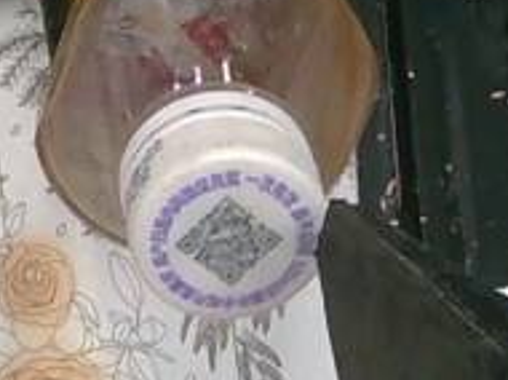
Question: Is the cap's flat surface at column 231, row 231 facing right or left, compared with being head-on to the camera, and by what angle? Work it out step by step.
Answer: Normal (right, down, forward): (0.15, 0.52, -0.84)
Result: Right by 9 deg.

